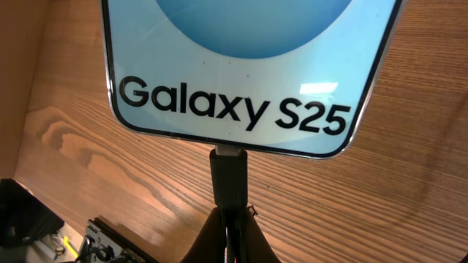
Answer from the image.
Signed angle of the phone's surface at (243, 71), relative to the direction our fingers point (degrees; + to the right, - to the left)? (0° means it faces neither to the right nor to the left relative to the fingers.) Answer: -5
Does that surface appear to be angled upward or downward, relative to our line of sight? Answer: down
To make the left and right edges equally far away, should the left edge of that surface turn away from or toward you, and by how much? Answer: turn it toward me by 3 deg
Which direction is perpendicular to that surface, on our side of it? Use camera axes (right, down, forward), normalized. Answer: (-0.08, 0.38, -0.92)
